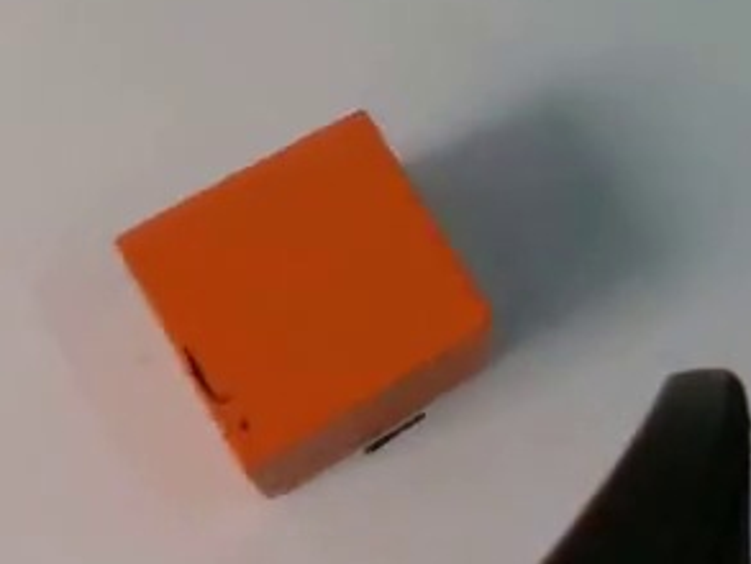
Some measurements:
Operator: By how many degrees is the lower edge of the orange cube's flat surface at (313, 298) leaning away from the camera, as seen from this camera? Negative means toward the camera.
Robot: -16
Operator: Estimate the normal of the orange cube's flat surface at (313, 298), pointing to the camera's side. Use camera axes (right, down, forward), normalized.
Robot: (-0.01, -0.29, -0.96)
